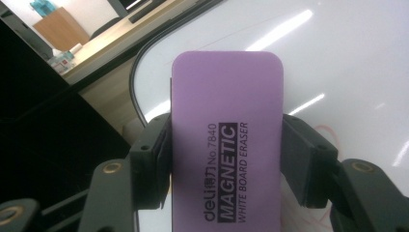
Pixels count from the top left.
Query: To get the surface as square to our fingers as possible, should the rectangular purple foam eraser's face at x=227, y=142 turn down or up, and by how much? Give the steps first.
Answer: Normal (right, down, forward): x=-0.02, y=0.11, z=-0.99
Fingers: x=0.00, y=-0.30, z=0.95
Result: turn it down by 11°
